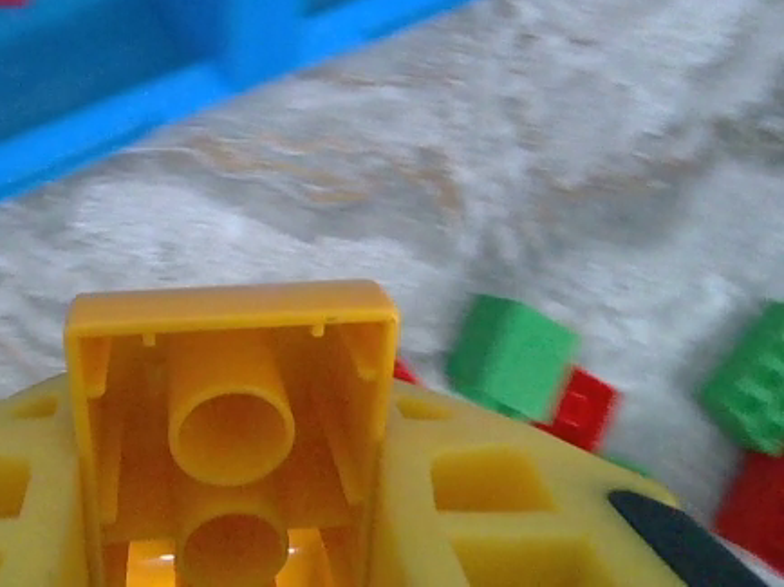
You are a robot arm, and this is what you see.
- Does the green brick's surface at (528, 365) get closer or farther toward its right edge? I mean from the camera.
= Farther.
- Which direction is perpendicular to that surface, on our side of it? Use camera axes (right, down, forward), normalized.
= (0.42, 0.10, -0.90)
